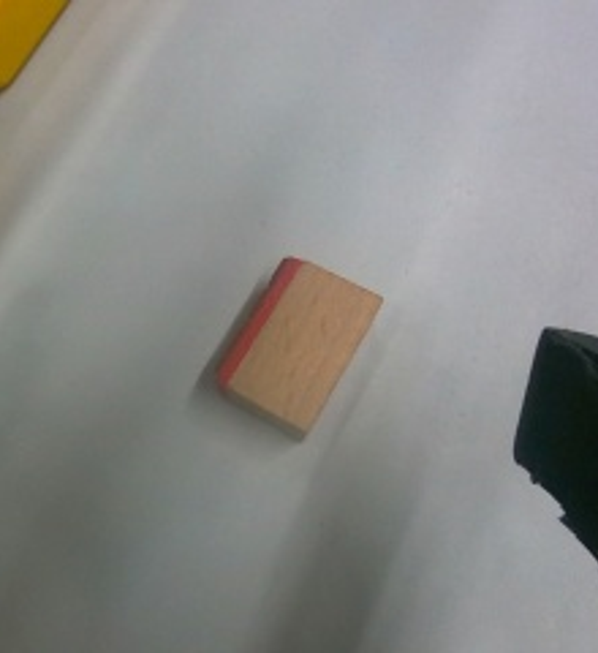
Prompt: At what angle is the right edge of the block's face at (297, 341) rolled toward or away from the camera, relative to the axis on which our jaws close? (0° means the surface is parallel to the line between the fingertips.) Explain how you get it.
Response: Normal (right, down, forward): [0.07, -0.30, -0.95]
Line between the fingertips: [0.98, 0.00, 0.19]
Result: 7° toward the camera.

